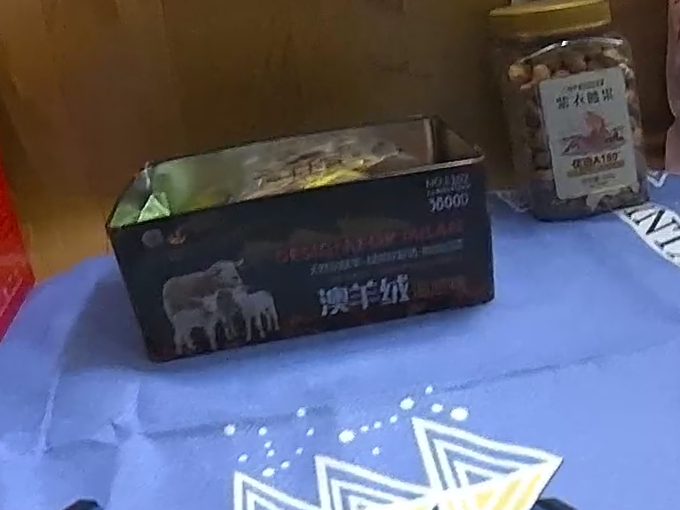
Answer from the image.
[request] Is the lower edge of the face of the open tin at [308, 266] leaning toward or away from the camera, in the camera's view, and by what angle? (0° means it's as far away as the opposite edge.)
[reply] 24° away from the camera
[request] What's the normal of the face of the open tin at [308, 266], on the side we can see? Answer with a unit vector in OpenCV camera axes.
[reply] (0.12, 0.39, -0.91)
